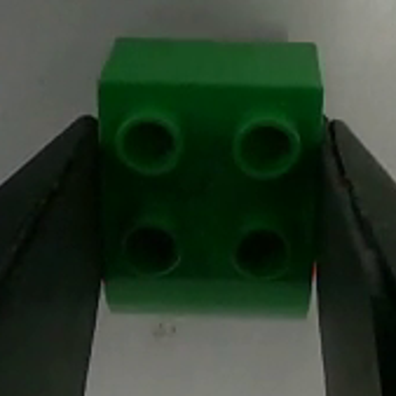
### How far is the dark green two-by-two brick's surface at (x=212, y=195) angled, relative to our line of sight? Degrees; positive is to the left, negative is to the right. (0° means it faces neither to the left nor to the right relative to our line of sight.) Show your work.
Normal (right, down, forward): x=-0.08, y=0.42, z=-0.90
Result: 4

